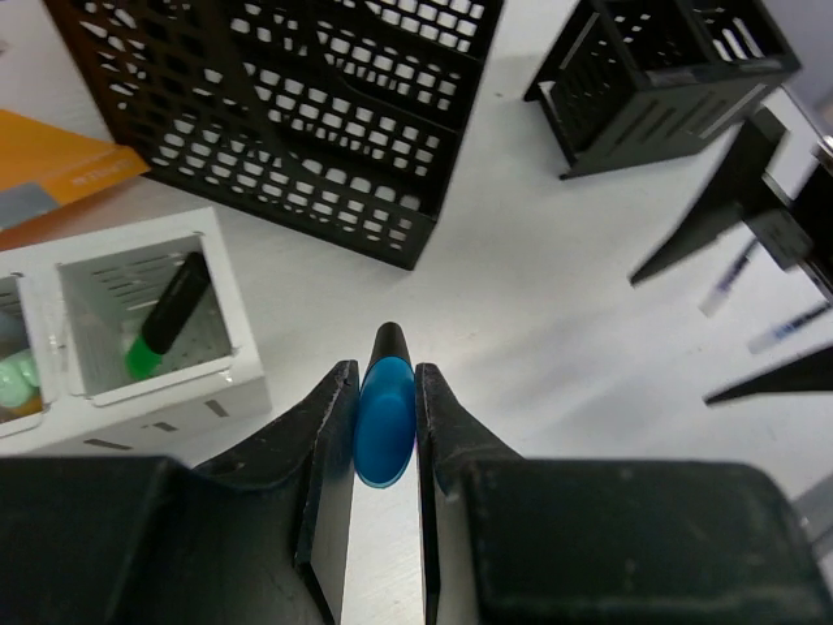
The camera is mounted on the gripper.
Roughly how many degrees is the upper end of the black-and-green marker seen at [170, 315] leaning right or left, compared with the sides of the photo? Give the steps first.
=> Ends: upper [206, 256]; lower [131, 377]
Result: right by 32 degrees
